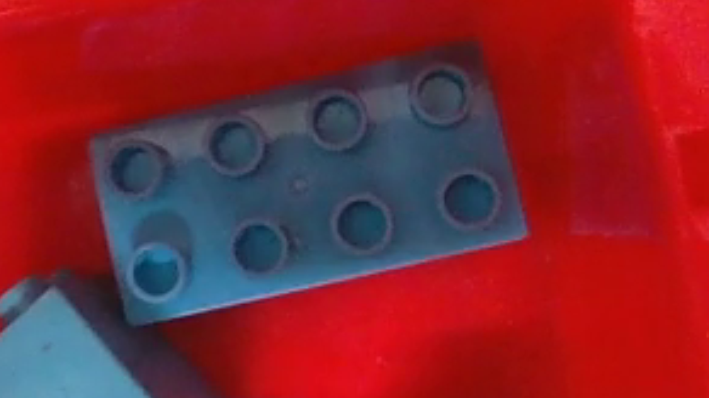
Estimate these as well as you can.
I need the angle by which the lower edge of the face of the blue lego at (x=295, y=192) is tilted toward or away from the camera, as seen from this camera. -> 3 deg away from the camera.
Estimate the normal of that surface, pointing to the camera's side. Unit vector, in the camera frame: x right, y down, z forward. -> [0.01, 0.06, -1.00]
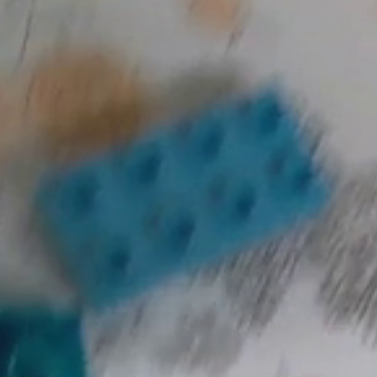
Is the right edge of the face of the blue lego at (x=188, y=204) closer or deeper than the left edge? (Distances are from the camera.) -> Deeper.
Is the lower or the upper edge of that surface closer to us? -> The lower edge.
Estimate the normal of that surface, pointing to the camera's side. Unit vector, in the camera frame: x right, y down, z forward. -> [0.14, -0.30, -0.94]
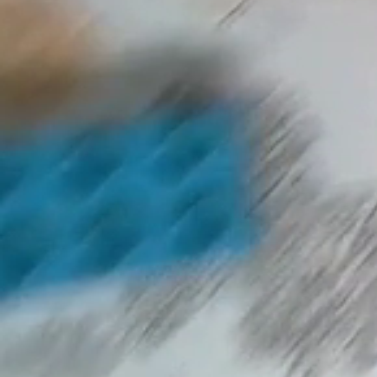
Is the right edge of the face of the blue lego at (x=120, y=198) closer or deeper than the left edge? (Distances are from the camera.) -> Closer.
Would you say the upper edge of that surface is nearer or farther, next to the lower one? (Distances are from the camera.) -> Nearer.
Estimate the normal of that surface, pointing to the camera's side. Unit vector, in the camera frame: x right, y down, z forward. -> [-0.16, 0.15, -0.97]
